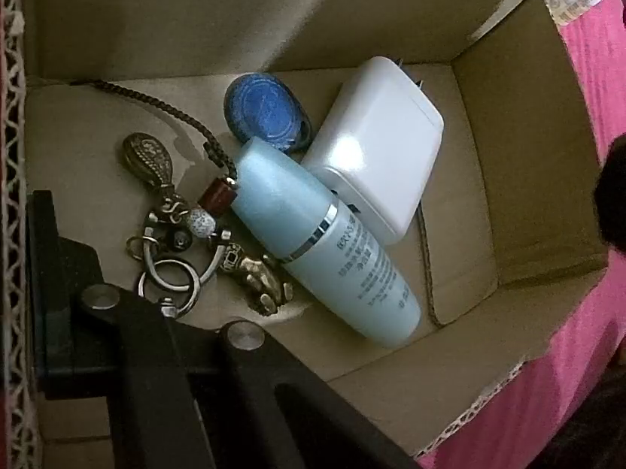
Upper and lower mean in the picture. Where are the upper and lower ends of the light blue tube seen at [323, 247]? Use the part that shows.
[236, 154] and [403, 342]
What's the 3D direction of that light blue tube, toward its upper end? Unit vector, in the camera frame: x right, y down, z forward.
x=-0.66, y=-0.67, z=-0.33
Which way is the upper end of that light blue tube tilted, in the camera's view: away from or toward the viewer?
toward
